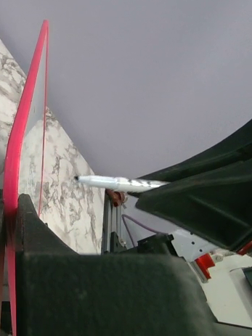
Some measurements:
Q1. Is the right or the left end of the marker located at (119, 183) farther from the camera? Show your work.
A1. Ends: right (167, 188); left (74, 179)
Axis, left to right (right, down, forward): (0.90, 0.09, 0.42)
Result: right

